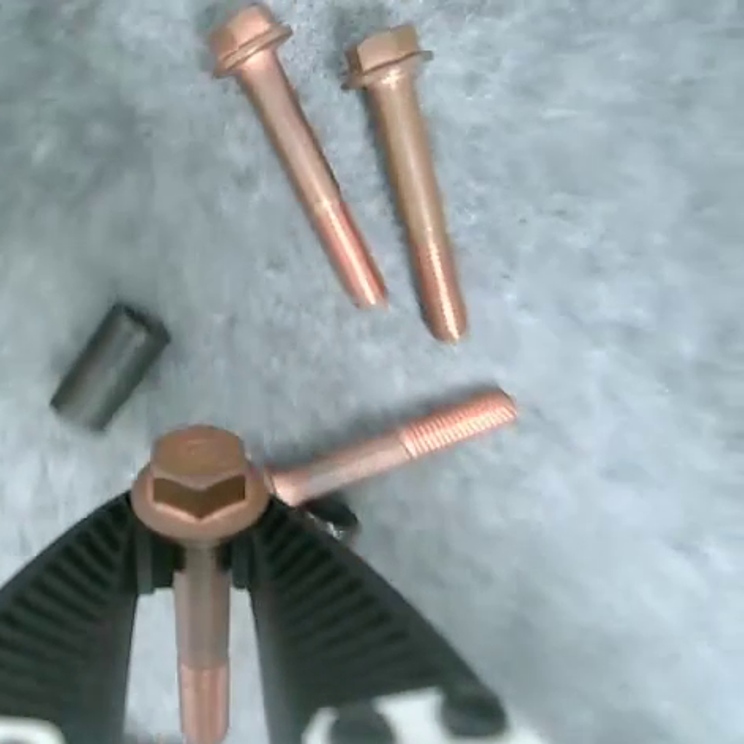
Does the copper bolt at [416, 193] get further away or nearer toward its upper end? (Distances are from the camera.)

nearer

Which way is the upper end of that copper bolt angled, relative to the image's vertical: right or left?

left

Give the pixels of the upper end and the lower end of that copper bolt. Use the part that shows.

[379, 33] and [451, 341]

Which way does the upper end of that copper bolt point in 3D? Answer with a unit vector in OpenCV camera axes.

[-0.25, -0.89, -0.38]

